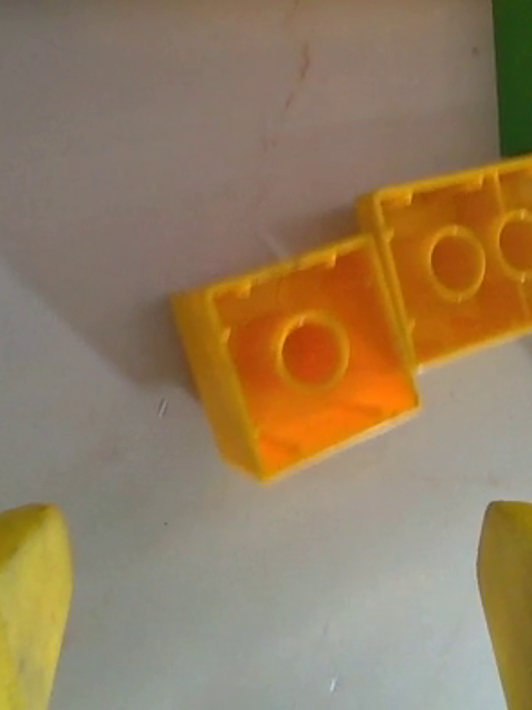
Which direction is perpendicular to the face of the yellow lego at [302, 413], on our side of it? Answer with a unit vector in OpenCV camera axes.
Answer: [0.37, 0.00, -0.93]
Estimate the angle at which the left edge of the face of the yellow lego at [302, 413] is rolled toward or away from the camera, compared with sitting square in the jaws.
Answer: 22 degrees toward the camera
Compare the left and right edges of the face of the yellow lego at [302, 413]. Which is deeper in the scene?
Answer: the right edge
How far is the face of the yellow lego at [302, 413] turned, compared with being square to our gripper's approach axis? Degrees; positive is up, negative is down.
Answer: 32
